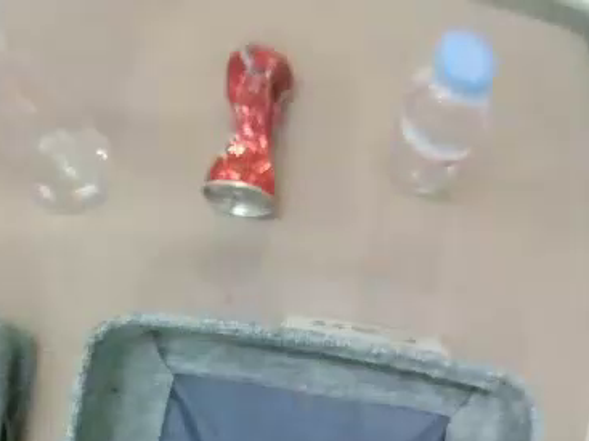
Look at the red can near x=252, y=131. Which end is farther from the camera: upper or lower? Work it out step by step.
Ends: upper x=266, y=46; lower x=236, y=215
Axis, lower to upper (right, down, forward): [0.18, -0.92, 0.36]
Result: Upper
